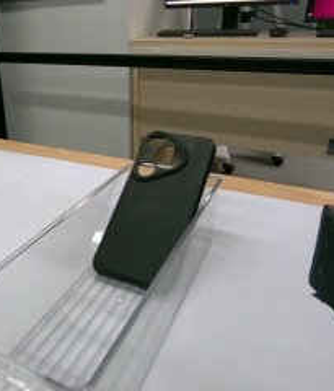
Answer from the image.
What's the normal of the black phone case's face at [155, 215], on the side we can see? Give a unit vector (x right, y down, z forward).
x=-0.15, y=-0.49, z=-0.86
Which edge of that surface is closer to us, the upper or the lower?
Lower
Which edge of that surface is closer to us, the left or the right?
Right
